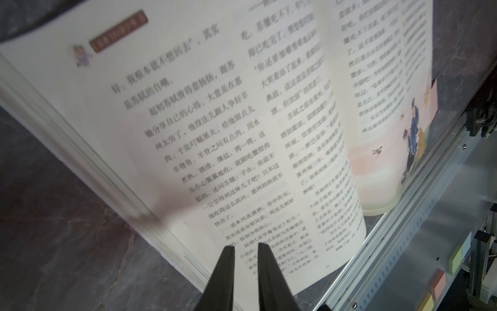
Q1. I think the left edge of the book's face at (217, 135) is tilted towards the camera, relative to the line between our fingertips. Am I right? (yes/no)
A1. yes

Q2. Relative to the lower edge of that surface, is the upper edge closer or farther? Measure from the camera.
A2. closer

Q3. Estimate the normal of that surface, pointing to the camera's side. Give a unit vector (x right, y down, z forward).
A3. x=0.21, y=0.39, z=-0.90

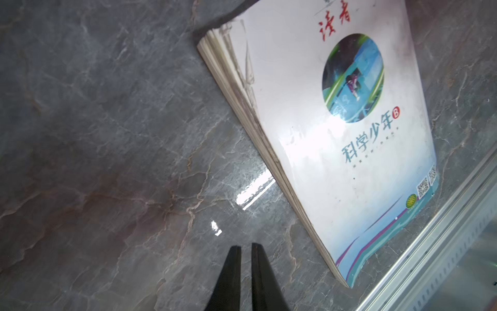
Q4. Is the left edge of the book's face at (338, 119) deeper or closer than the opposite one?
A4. closer

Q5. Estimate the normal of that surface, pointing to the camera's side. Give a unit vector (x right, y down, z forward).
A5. x=0.33, y=0.20, z=-0.92

